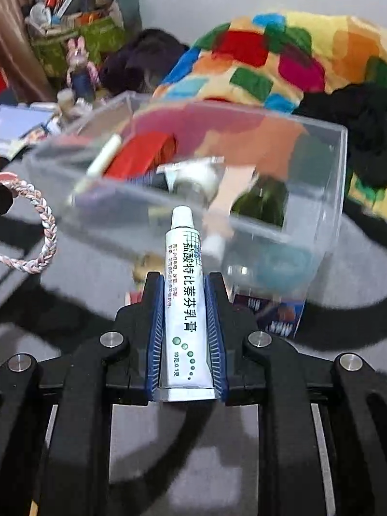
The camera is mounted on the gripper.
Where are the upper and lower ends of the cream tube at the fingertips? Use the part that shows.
[182, 206] and [185, 389]
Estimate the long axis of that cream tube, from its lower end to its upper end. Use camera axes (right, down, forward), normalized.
(-0.03, -0.85, 0.53)
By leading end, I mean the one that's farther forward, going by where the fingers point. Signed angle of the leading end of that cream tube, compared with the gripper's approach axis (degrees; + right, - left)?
-1
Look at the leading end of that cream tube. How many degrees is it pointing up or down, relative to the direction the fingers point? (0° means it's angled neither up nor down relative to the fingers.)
34 degrees up
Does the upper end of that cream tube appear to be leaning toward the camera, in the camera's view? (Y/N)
N
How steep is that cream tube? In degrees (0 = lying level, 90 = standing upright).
6 degrees
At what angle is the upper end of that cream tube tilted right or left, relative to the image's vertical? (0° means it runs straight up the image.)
1 degree left
